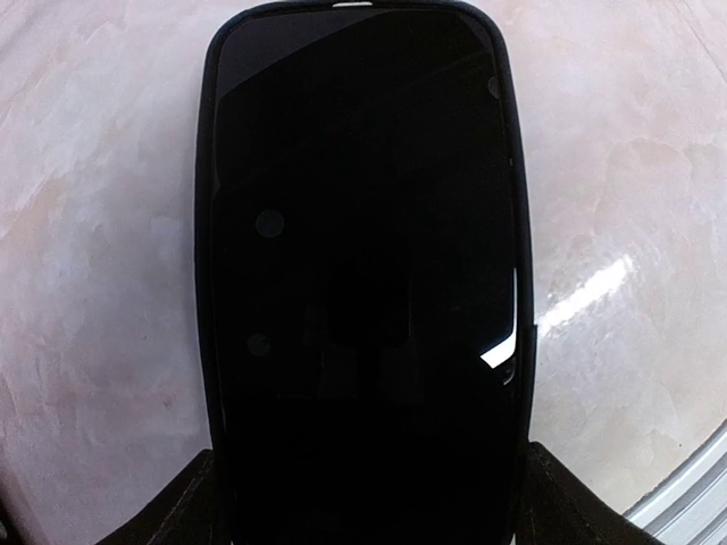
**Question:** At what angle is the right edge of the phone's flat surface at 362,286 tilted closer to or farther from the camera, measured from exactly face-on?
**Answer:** farther by 1°

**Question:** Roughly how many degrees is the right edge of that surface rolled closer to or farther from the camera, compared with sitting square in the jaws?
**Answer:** farther by 1°

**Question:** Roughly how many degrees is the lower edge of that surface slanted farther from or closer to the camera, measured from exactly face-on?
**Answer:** farther by 2°

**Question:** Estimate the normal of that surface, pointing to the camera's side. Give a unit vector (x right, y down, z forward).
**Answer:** [0.01, 0.00, -1.00]

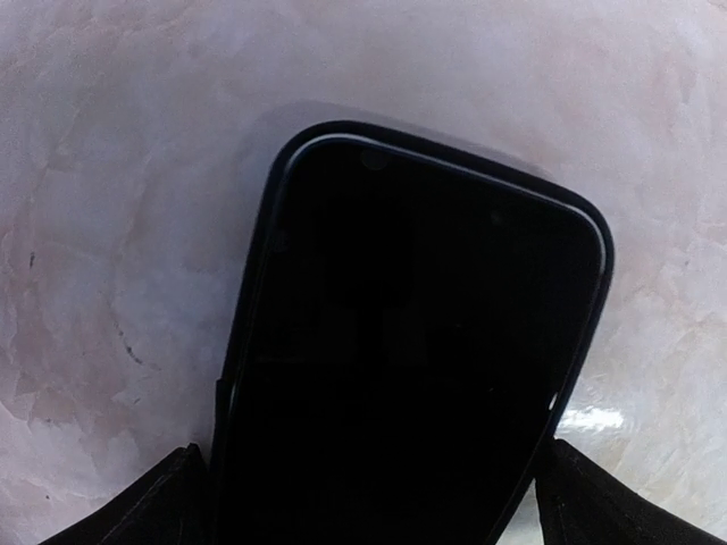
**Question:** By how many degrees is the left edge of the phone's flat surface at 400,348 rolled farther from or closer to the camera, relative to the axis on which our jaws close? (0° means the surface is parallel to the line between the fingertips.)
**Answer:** closer by 1°

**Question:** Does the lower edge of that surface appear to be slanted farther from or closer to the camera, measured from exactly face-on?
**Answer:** farther

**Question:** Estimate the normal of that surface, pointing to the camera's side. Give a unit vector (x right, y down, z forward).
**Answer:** [0.02, 0.14, -0.99]

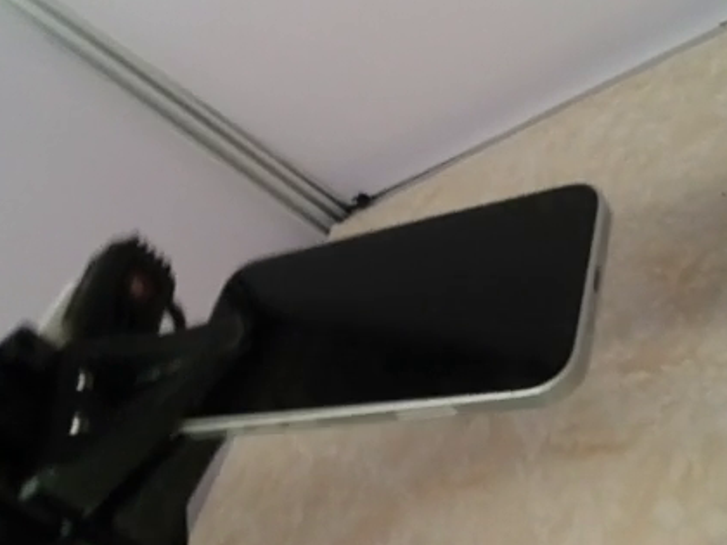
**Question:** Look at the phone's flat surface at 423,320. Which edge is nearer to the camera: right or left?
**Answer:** right

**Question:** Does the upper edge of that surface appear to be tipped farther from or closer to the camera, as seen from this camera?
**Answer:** farther

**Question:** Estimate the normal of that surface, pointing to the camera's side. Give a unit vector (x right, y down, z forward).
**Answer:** [-0.56, -0.63, -0.54]

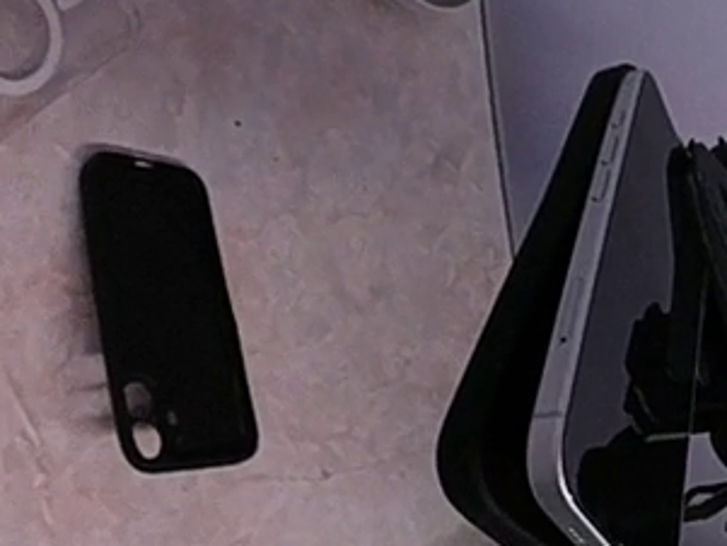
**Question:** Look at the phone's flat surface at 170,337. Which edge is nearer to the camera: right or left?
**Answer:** left

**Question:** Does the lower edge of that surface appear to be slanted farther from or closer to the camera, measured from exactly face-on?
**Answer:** closer

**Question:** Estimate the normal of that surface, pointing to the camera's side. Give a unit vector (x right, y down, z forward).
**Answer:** [0.58, -0.37, -0.73]

